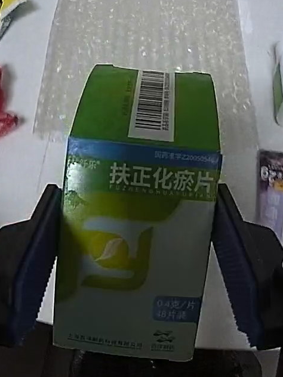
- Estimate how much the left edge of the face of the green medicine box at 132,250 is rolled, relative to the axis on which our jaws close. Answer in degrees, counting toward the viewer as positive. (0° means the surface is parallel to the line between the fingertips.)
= -1
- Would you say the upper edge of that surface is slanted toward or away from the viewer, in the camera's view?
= toward the viewer
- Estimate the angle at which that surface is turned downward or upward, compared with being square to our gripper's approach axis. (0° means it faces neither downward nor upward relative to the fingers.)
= upward by 22 degrees
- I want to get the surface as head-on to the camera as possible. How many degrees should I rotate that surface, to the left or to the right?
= turn it to the right by 2 degrees
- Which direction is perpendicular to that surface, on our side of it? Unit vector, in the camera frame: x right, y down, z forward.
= x=-0.01, y=0.10, z=-0.99
